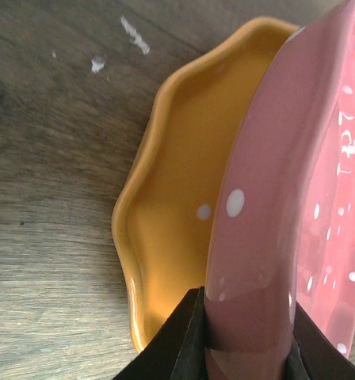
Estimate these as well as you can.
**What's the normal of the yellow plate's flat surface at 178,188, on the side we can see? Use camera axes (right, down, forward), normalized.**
x=0.43, y=0.10, z=-0.90

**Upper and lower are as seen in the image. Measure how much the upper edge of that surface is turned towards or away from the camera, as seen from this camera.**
Towards by 6°.

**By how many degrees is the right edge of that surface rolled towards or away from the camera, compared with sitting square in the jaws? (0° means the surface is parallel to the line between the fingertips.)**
Away by 37°.

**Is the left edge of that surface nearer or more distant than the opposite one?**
Nearer.

